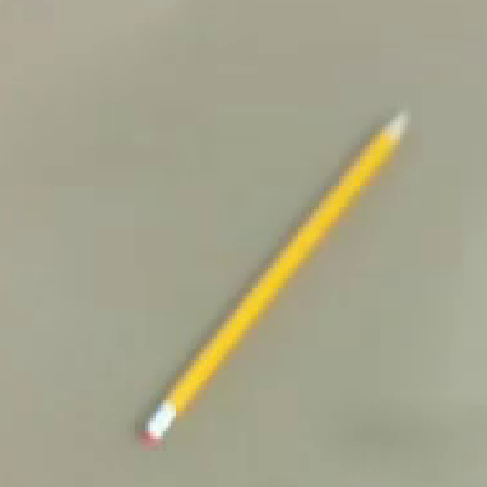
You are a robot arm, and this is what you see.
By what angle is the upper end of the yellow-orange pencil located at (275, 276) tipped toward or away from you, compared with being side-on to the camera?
3° away.
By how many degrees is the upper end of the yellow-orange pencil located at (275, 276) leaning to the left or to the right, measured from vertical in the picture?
39° right.
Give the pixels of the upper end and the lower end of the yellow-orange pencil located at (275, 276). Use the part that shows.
(408, 114) and (143, 440)
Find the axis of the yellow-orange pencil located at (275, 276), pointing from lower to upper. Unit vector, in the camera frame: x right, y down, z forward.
x=0.63, y=-0.77, z=0.05
